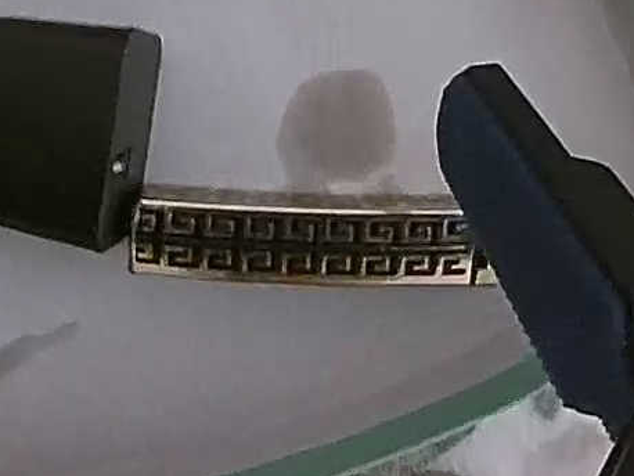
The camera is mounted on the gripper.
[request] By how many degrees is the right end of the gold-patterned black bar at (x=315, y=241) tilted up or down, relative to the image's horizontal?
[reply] down by 2°
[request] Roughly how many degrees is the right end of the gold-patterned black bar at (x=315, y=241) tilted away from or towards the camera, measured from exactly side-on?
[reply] away by 6°
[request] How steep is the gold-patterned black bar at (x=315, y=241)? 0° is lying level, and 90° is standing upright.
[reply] 3°
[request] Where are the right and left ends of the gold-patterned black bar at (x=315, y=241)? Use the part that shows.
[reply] (x=498, y=241) and (x=132, y=228)
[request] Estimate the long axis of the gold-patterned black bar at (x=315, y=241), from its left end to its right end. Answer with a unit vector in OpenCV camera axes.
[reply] (0.99, 0.06, 0.09)
